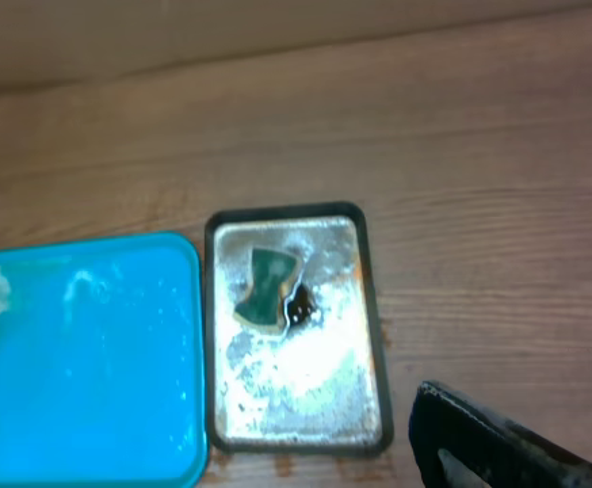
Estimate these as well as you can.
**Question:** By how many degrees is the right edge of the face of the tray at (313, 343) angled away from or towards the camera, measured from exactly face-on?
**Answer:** Away from the camera by 2°.

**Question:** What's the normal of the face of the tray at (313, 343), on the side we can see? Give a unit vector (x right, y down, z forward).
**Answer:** (-0.01, -0.35, -0.94)

